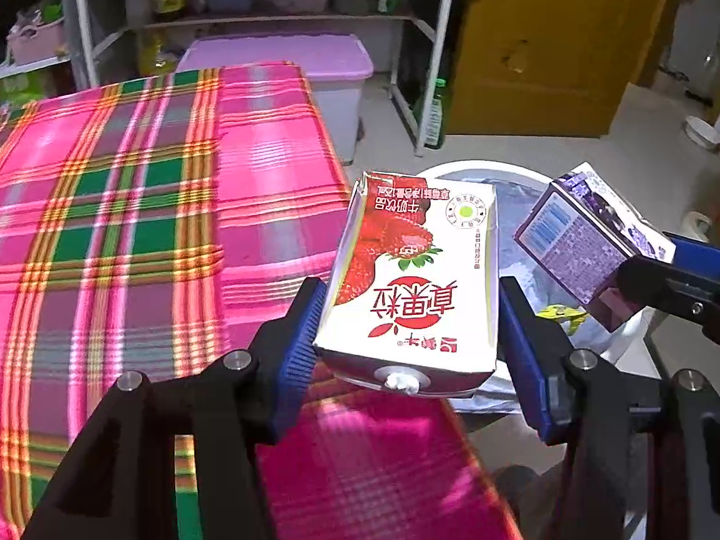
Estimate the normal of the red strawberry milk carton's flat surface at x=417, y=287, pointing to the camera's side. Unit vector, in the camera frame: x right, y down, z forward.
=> x=-0.09, y=-0.57, z=-0.81
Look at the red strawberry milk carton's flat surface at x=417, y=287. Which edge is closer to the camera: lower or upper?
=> lower
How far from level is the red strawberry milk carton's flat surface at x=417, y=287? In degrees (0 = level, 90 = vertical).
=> 8°
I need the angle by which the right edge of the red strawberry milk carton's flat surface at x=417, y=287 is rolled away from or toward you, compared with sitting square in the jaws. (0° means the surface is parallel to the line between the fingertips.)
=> 0°
